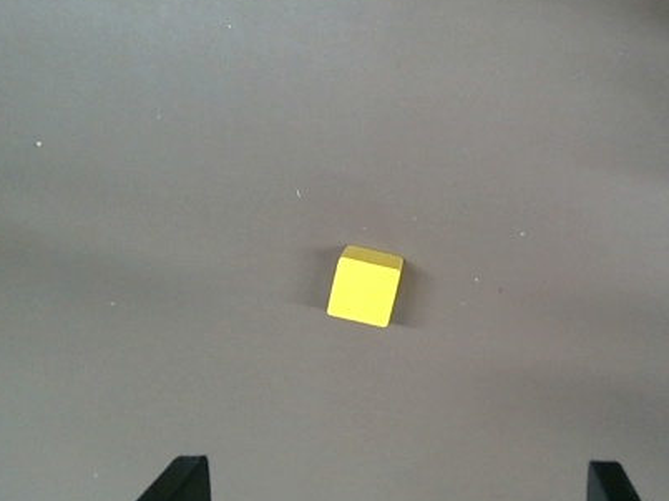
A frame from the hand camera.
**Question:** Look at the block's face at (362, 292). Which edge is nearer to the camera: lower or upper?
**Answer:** Upper.

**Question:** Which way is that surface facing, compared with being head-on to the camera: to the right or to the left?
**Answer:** Left.

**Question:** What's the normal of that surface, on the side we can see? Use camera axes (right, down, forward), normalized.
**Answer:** (-0.20, 0.17, -0.96)

